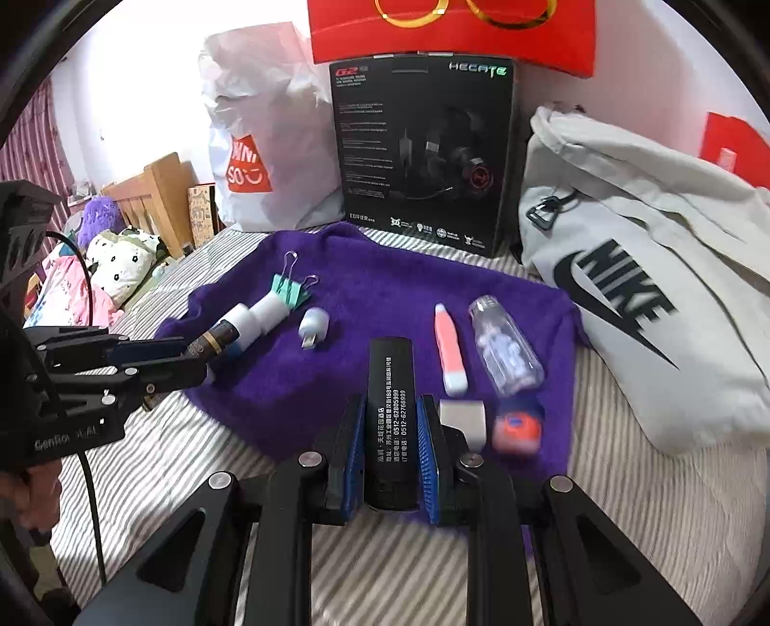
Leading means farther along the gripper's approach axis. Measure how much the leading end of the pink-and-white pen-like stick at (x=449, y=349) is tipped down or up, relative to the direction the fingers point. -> 31 degrees up
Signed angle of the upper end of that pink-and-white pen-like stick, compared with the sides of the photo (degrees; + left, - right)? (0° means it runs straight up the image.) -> 11
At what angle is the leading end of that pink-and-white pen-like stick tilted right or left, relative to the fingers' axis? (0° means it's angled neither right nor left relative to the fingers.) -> 2 degrees left
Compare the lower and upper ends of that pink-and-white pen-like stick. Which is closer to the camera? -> Lower
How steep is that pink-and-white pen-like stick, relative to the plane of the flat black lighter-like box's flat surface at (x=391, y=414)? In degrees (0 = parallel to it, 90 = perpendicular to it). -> 6 degrees
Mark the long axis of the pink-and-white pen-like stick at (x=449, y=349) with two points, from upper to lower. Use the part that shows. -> (x=440, y=303) and (x=457, y=395)
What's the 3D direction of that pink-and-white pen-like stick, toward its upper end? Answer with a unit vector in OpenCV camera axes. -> (-0.01, -0.68, 0.73)
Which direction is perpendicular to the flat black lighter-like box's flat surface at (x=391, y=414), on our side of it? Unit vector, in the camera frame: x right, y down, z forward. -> (-0.03, -0.66, -0.75)
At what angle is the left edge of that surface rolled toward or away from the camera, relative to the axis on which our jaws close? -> 1 degree away
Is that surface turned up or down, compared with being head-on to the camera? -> Up
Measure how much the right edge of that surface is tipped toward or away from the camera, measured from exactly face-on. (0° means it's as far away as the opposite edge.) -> 1 degree toward
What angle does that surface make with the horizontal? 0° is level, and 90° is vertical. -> 5 degrees
